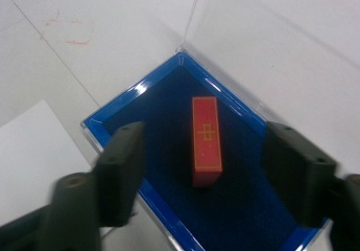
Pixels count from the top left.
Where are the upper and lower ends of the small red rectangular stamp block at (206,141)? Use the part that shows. (204,97) and (209,186)
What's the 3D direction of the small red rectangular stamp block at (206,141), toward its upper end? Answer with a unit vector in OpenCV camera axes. x=-0.01, y=-0.93, z=0.38
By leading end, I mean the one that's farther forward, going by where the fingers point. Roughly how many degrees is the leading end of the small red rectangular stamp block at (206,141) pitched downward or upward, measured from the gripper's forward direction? Up by 50 degrees
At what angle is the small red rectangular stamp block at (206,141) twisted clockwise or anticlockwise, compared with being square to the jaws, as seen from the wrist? Anticlockwise by 1 degree
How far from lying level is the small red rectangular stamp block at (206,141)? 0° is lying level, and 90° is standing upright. 1 degree
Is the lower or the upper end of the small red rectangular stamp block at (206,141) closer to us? Lower
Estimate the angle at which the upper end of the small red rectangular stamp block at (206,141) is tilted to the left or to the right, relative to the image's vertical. Left by 3 degrees
